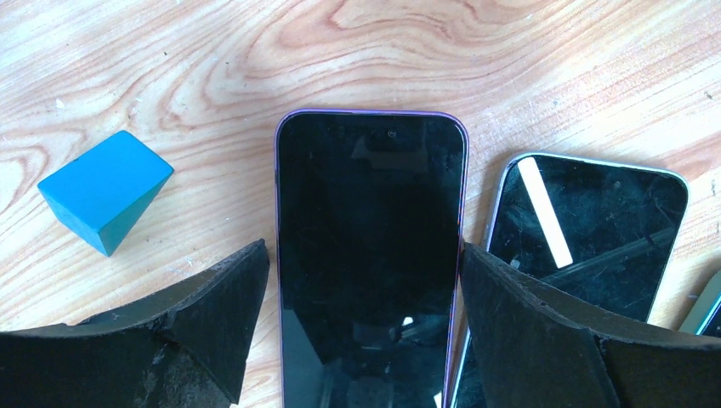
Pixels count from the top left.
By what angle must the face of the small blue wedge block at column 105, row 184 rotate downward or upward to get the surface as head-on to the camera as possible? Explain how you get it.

Normal (right, down, forward): x=0.45, y=-0.40, z=-0.80
Result: Turn it down by 26 degrees

